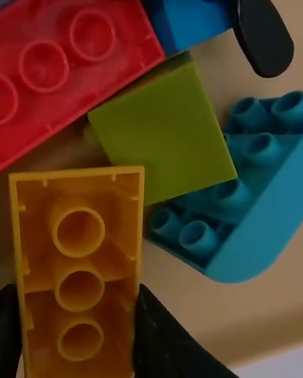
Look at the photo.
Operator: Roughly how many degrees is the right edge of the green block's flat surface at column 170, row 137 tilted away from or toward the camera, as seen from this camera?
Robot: 7 degrees away.
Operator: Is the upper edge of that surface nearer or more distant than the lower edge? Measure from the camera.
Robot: Nearer.
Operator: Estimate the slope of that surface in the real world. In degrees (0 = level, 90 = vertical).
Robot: 30 degrees.
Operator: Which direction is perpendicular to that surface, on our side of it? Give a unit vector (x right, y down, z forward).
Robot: x=0.07, y=0.34, z=-0.94
